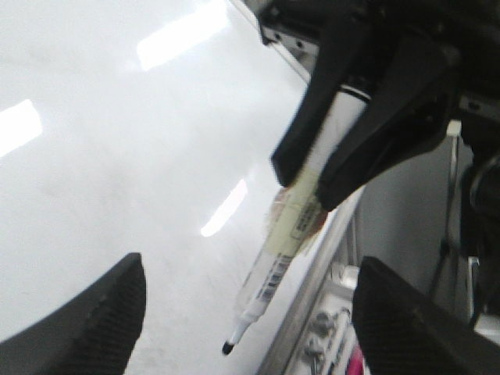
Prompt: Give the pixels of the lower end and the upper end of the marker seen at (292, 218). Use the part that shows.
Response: (230, 357) and (351, 87)

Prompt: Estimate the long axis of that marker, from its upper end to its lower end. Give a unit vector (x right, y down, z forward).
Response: (-0.39, 0.91, 0.18)

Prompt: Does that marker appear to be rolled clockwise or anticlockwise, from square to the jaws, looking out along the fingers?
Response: clockwise

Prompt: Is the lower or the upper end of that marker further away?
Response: lower

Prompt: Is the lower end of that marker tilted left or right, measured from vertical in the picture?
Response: left

